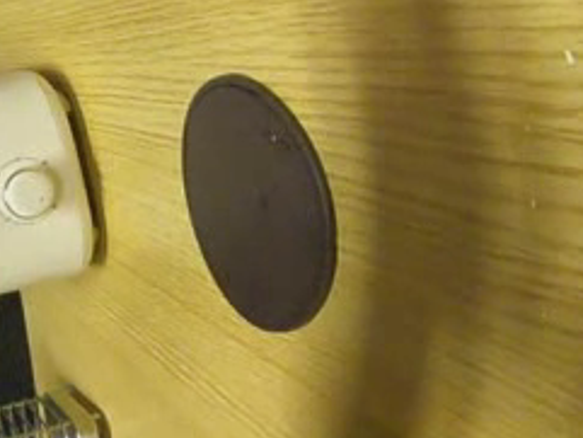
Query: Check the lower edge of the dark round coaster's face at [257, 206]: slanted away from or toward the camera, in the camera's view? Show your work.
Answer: Normal (right, down, forward): x=-0.79, y=0.25, z=-0.57
Result: Away.
